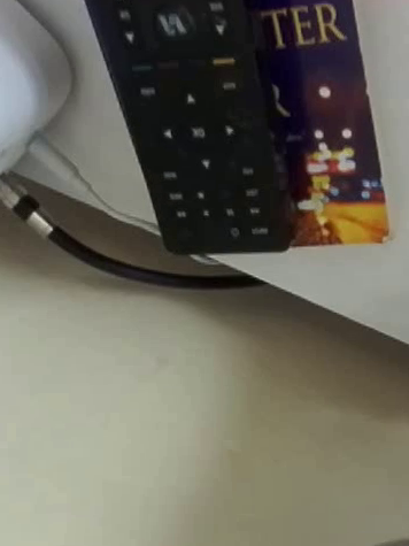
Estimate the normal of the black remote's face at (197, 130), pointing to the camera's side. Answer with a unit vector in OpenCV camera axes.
(-0.31, 0.47, -0.83)
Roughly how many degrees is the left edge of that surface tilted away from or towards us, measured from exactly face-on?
20° away.
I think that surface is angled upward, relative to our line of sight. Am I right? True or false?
False.
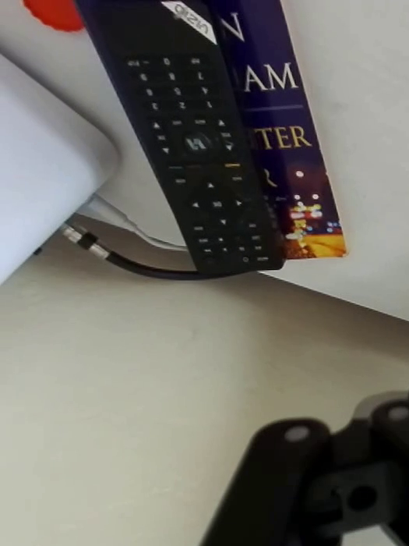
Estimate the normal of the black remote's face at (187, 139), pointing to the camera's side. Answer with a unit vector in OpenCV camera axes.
(-0.29, 0.58, -0.76)
